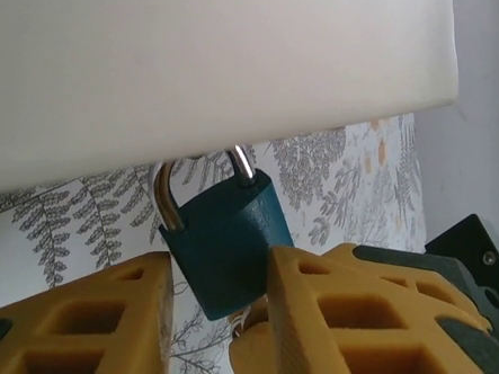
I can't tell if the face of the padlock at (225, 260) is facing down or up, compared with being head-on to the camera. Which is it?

down

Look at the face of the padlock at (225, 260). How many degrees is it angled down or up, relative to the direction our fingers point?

13° up

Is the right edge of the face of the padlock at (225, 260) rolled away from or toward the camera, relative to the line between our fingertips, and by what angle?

9° away from the camera

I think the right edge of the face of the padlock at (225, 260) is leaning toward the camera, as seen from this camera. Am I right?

no

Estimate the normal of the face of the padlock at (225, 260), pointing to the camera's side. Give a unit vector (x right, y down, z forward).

(0.22, 0.39, -0.90)

